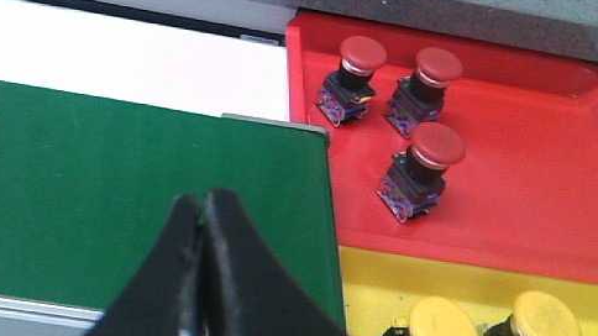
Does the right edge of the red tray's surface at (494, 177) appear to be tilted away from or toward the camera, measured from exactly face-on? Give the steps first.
Normal (right, down, forward): [0.27, -0.62, -0.74]
Result: away

